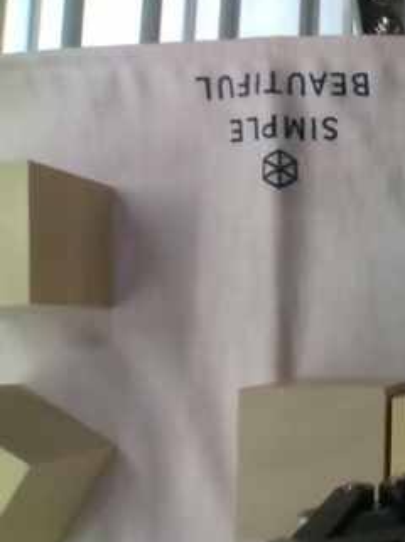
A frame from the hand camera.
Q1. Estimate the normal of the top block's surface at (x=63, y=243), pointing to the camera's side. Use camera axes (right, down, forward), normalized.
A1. [0.89, -0.07, -0.44]

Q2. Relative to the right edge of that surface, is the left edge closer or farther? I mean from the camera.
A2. Closer

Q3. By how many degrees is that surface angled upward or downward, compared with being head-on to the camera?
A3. 8° upward

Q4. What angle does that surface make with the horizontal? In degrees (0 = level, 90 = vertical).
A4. 89°

